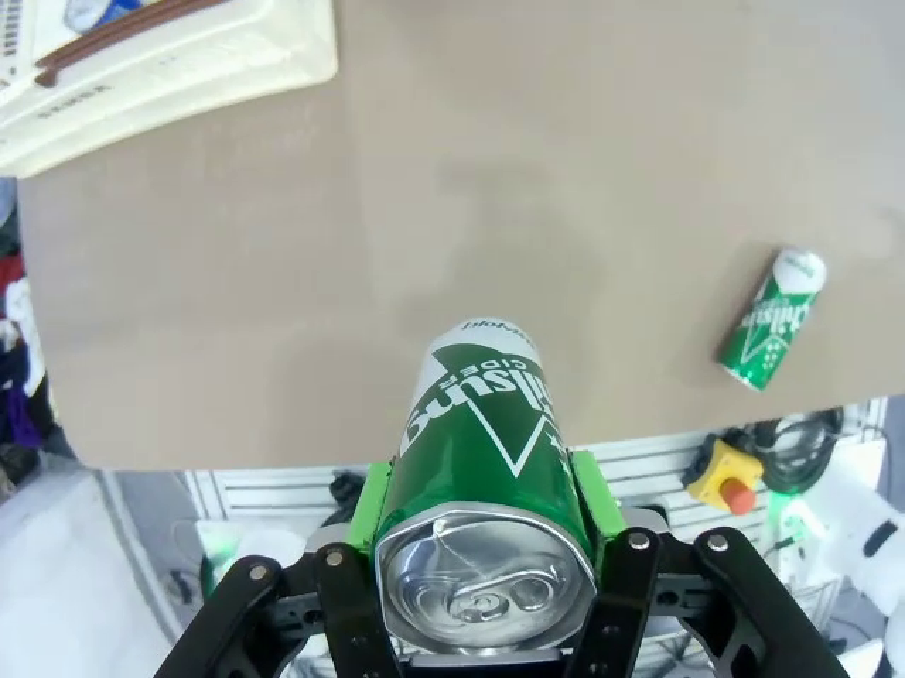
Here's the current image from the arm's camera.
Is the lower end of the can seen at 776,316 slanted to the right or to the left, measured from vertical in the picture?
left
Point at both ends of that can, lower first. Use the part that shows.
738,379 and 811,251
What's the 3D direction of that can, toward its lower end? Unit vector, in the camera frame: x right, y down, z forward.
[-0.48, 0.84, 0.24]
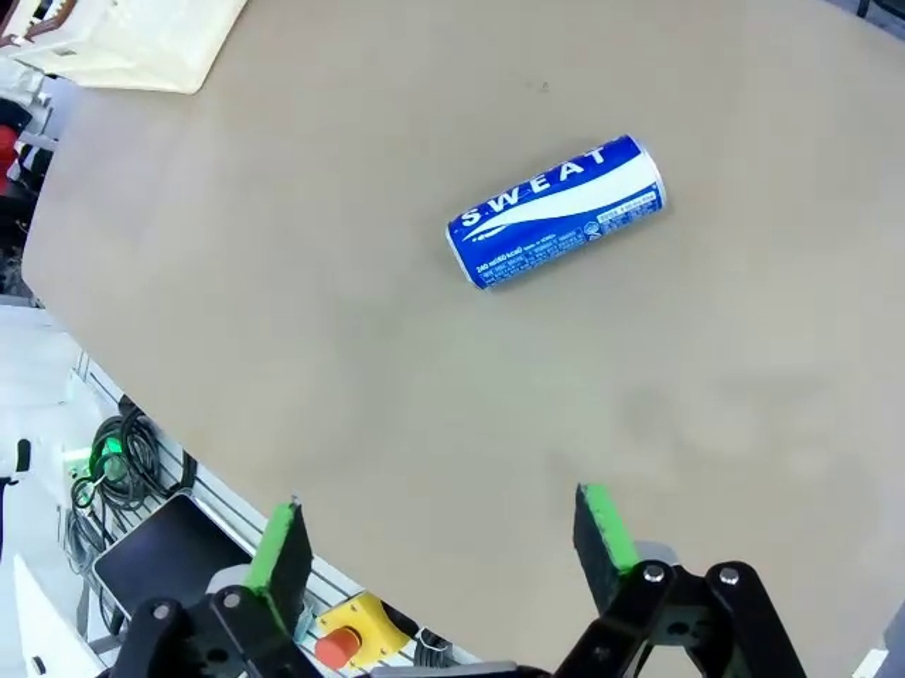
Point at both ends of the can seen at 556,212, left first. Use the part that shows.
458,263 and 655,163
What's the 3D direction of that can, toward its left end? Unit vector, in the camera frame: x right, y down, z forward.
[-0.86, 0.42, 0.30]
